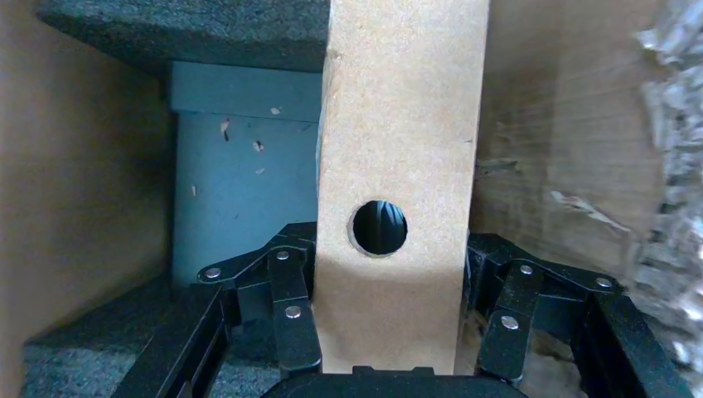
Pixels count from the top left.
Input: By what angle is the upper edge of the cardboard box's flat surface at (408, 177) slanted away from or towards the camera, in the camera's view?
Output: towards by 2°
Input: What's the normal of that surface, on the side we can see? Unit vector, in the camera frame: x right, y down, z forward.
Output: [-0.06, 0.10, -0.99]
